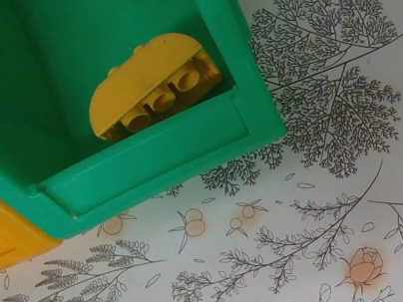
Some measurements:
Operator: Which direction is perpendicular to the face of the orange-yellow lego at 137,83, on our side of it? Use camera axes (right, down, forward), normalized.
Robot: [-0.31, -0.21, -0.93]
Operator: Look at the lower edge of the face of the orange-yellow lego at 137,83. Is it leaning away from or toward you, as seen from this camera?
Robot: toward me
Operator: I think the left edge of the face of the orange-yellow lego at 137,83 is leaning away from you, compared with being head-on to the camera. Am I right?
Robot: yes
